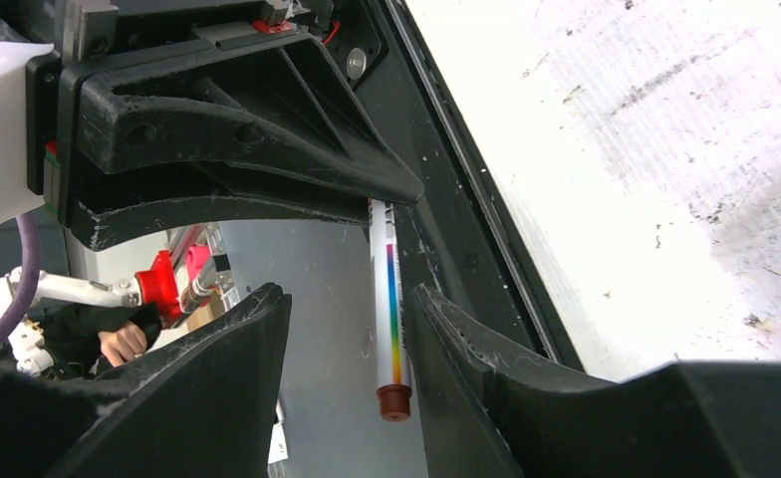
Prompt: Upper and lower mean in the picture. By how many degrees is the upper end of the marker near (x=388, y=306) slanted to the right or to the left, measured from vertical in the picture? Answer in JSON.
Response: {"direction": "left", "degrees": 4}

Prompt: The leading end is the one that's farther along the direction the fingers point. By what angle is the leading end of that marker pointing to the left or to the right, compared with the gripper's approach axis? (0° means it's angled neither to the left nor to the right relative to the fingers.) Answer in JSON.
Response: {"direction": "left", "degrees": 1}

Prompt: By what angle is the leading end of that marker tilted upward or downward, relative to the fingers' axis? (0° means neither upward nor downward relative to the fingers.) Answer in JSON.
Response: {"direction": "none", "degrees": 0}

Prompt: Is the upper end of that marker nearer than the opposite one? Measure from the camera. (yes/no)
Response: No.

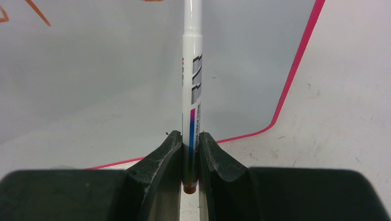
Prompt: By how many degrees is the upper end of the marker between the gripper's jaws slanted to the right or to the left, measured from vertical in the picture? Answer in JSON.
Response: {"direction": "right", "degrees": 2}

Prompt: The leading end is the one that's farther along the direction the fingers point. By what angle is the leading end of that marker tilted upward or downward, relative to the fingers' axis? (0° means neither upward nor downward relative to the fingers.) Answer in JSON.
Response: {"direction": "up", "degrees": 53}

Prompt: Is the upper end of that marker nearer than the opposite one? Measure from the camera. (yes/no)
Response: Yes.

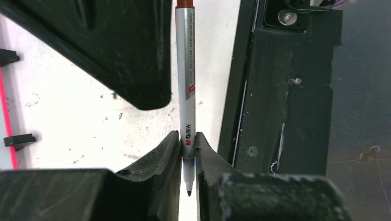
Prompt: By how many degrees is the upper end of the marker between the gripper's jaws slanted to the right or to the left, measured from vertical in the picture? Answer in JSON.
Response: {"direction": "left", "degrees": 1}

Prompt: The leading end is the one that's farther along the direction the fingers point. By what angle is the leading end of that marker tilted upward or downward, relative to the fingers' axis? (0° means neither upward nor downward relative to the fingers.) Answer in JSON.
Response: {"direction": "up", "degrees": 60}

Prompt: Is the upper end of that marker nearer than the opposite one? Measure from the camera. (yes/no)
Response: Yes.

